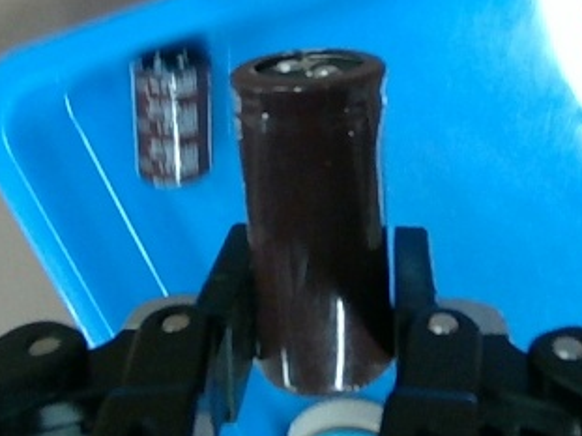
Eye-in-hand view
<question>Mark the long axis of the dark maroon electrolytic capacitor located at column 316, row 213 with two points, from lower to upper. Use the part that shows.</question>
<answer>column 327, row 393 and column 307, row 51</answer>
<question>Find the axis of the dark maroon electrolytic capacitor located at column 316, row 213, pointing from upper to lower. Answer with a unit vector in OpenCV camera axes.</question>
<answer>x=0.07, y=0.92, z=0.38</answer>
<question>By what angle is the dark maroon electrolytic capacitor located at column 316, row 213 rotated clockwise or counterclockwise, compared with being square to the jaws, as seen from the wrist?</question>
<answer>2° counterclockwise</answer>
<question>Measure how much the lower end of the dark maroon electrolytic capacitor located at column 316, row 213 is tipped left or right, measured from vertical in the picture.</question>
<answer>3° right</answer>
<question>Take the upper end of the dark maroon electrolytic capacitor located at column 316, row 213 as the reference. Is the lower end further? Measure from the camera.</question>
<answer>yep</answer>
